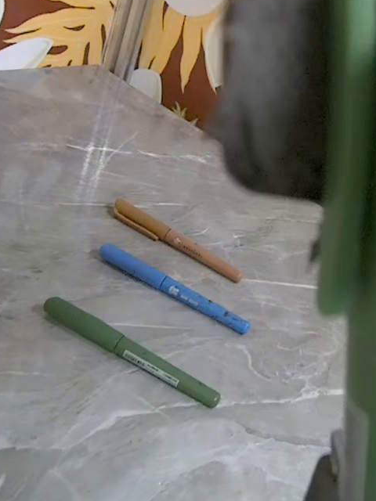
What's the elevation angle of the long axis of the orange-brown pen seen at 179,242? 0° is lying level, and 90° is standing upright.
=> 2 deg
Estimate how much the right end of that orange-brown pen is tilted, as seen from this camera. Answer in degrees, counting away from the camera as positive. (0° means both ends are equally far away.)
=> -14
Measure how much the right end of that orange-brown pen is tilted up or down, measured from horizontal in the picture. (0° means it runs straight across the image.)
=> 29 deg down
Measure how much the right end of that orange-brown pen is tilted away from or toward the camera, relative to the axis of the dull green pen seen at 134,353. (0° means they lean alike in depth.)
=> 2 deg away
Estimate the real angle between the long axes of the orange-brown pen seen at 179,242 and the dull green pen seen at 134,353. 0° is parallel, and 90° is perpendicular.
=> 2 deg
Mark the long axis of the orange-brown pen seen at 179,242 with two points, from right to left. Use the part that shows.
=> 241,277 and 112,205
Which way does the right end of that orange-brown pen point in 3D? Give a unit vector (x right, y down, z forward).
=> [0.85, 0.48, -0.22]
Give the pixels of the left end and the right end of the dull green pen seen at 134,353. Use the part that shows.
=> 45,301 and 218,402
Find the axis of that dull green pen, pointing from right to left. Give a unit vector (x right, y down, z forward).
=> [-0.84, -0.48, 0.25]
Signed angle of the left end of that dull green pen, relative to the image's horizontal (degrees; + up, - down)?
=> 30
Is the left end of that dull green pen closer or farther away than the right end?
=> Farther away
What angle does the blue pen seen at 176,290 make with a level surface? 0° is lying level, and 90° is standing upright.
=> 2 deg
